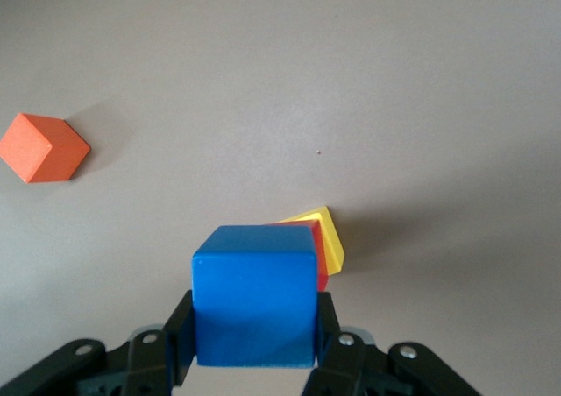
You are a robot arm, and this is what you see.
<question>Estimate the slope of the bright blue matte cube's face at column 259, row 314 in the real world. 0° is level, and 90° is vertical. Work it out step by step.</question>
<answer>Normal (right, down, forward): (-0.02, 0.07, -1.00)
Up: (-0.24, 0.09, -0.97)
Result: 13°</answer>
